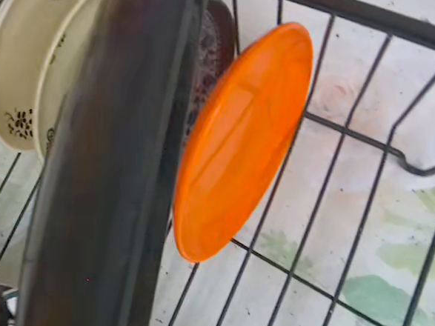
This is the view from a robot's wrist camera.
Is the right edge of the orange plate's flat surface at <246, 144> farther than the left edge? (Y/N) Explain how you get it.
Normal (right, down, forward): x=0.82, y=0.43, z=-0.38
Result: Y
